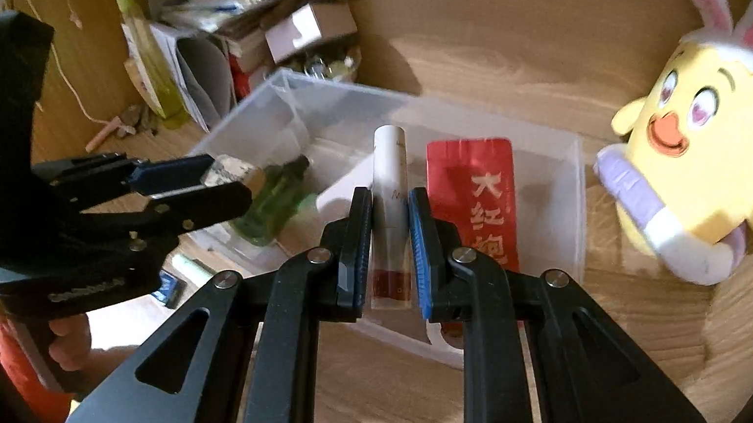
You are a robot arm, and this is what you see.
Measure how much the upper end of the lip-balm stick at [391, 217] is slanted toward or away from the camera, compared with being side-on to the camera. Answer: Away from the camera by 21 degrees
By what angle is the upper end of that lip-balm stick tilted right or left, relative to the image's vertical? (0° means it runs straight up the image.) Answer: Left by 1 degree
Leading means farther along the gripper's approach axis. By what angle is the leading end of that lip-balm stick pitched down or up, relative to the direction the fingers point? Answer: Up by 38 degrees
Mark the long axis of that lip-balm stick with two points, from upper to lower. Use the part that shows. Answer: [388, 125] and [393, 309]
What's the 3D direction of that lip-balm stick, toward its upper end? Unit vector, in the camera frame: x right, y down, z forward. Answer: x=0.00, y=-0.94, z=0.34
